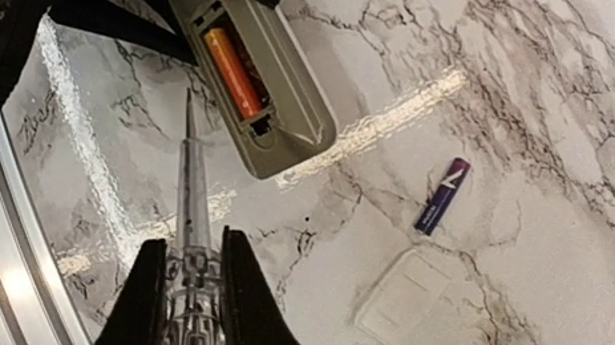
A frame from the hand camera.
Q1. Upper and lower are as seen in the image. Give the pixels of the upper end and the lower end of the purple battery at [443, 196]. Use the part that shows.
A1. [464, 159] and [421, 232]

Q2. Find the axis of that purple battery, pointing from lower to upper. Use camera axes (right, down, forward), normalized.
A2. x=0.55, y=-0.83, z=0.05

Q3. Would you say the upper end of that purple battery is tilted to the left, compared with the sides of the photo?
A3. No.

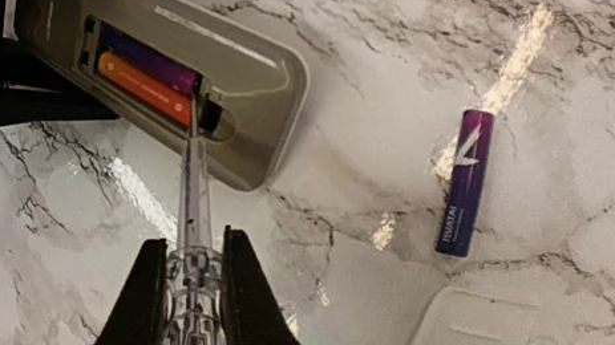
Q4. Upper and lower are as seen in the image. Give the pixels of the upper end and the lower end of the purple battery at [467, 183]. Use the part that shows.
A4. [479, 110] and [451, 255]

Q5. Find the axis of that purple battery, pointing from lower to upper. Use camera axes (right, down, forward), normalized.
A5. x=0.22, y=-0.98, z=-0.01

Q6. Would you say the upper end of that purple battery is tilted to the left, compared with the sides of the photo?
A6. No.

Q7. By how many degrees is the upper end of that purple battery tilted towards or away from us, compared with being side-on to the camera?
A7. 2 degrees away from us.

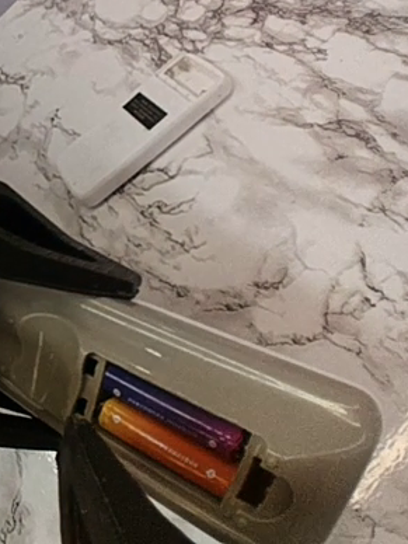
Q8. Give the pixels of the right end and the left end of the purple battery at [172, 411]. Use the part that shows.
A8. [242, 448] and [103, 373]

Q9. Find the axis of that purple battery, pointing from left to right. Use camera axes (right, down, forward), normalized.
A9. x=0.86, y=0.27, z=-0.43

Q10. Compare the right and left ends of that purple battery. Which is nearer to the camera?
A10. The right end.

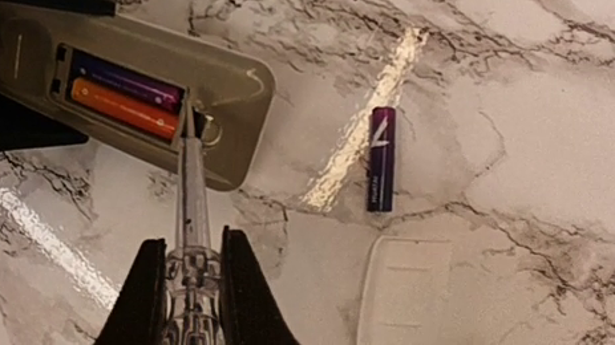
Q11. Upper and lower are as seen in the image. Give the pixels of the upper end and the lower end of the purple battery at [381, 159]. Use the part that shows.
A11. [382, 107] and [379, 211]

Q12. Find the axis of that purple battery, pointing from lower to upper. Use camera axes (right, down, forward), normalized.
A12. x=0.06, y=-0.99, z=0.10

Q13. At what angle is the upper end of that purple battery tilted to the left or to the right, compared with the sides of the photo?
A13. 2 degrees to the right.

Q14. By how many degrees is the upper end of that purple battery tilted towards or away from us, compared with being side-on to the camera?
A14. 7 degrees away from us.

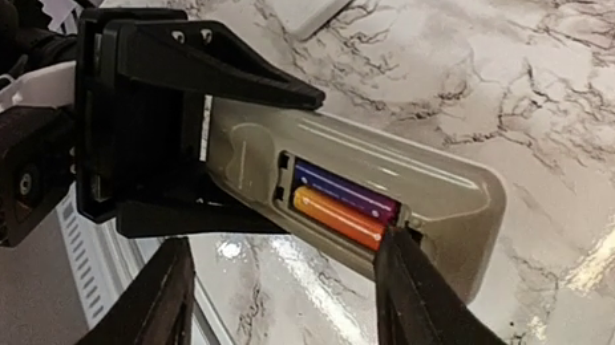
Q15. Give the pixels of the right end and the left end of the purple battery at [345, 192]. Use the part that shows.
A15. [397, 216] and [293, 167]

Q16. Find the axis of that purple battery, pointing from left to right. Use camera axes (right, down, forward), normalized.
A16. x=0.71, y=0.36, z=-0.60

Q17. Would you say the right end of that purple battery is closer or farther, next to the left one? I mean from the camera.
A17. Closer.

